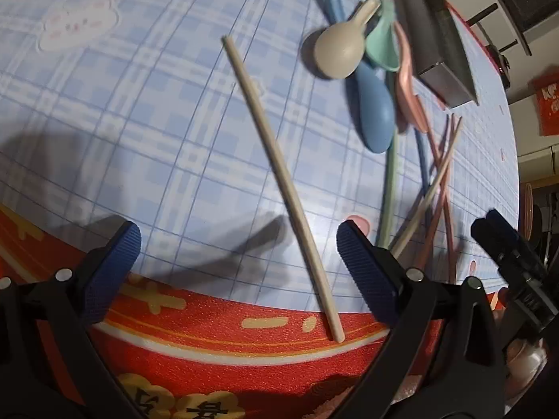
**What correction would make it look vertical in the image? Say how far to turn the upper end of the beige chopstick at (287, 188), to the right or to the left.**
turn it right by 20 degrees

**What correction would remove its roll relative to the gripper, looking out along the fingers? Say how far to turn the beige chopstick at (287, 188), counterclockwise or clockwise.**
turn it CW by 22 degrees

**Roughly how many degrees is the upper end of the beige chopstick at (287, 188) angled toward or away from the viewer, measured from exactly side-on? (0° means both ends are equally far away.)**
toward by 8 degrees

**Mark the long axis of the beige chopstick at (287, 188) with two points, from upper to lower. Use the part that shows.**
(224, 35) and (339, 343)

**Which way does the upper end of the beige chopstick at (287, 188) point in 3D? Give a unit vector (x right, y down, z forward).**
[-0.35, -0.93, -0.15]

